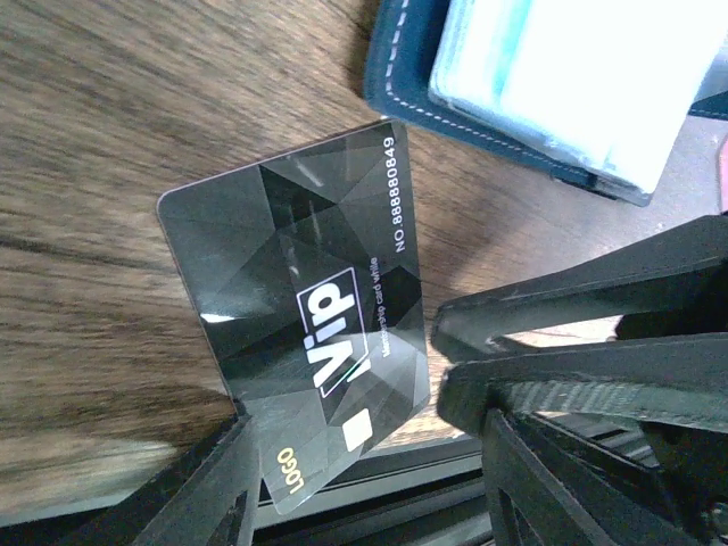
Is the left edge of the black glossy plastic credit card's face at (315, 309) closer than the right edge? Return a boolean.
true
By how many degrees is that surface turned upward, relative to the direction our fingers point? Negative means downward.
1
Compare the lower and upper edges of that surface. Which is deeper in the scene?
the lower edge
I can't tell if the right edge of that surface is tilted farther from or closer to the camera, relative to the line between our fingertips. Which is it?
farther from the camera
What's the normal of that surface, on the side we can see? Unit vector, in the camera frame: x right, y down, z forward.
(0.61, 0.30, -0.73)
